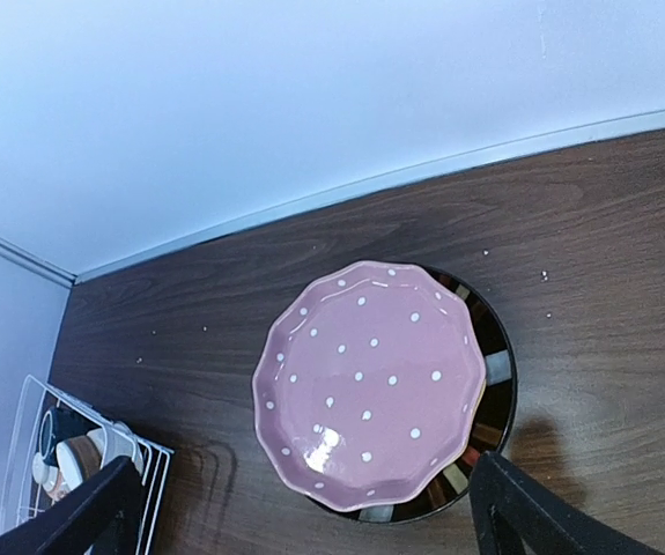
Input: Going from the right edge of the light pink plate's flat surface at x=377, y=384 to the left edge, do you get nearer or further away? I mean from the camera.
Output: further away
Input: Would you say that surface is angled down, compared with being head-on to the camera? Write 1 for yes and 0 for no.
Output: 0
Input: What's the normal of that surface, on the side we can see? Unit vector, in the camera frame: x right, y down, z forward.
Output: (-0.52, -0.39, -0.76)
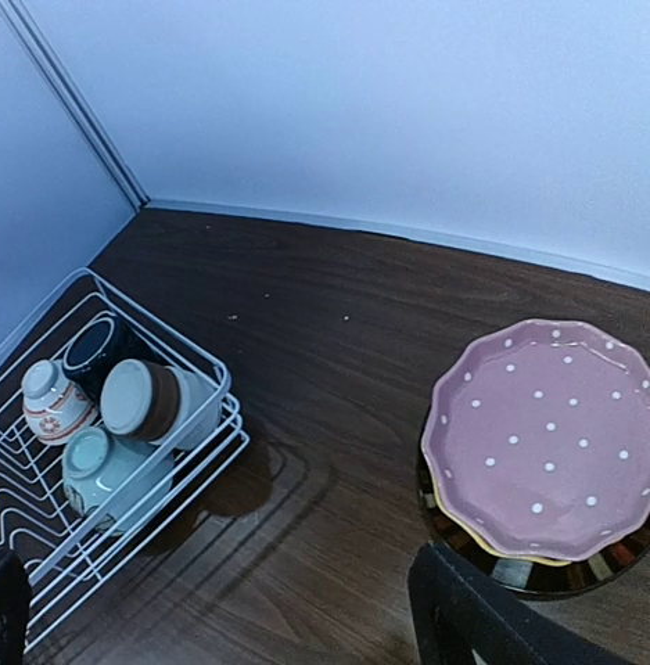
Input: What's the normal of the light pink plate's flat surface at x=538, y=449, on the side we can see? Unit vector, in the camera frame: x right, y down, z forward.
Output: (-0.30, -0.63, -0.72)
